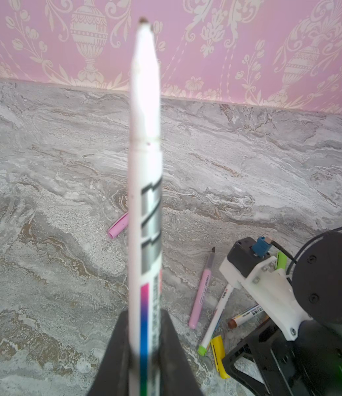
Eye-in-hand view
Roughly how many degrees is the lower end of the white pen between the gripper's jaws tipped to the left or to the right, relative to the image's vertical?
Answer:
0 degrees
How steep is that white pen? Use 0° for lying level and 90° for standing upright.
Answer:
45 degrees
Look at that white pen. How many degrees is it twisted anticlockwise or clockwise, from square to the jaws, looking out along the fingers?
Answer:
0 degrees
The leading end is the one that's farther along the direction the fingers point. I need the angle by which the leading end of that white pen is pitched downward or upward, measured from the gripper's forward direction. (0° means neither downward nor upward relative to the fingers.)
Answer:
up by 73 degrees
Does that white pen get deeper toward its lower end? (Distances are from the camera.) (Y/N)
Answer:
Y
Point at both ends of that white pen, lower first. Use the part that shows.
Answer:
146,395 and 143,18
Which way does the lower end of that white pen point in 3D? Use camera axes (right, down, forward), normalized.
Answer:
x=-0.01, y=0.98, z=0.18
